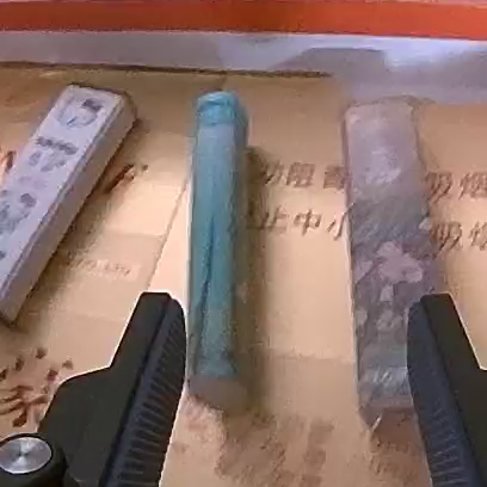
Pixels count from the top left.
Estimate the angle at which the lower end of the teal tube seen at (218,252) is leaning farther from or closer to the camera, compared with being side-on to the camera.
Closer by 29°
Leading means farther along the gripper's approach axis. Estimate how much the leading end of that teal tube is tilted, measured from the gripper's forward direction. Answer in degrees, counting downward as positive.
-38
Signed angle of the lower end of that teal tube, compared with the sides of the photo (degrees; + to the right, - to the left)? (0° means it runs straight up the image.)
0
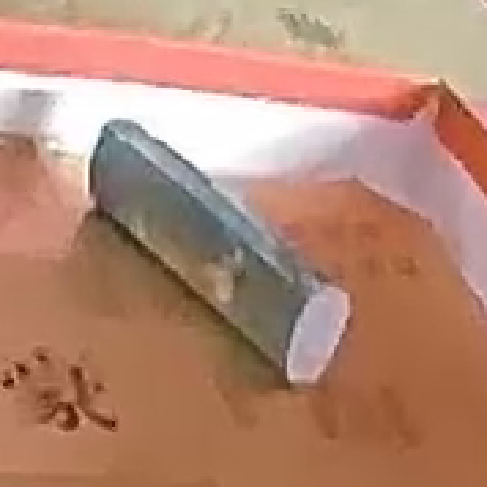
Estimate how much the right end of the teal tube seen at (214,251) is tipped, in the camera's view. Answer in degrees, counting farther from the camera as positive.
-41
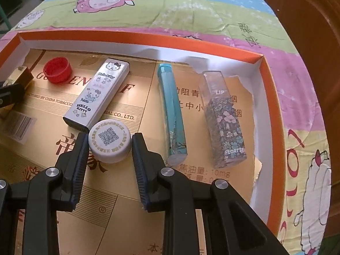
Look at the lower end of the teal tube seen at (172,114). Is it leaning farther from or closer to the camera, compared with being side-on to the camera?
Closer
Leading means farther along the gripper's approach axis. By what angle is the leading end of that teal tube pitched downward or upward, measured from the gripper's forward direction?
Up by 36°
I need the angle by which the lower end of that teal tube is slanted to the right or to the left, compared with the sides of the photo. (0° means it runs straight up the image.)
Right by 9°
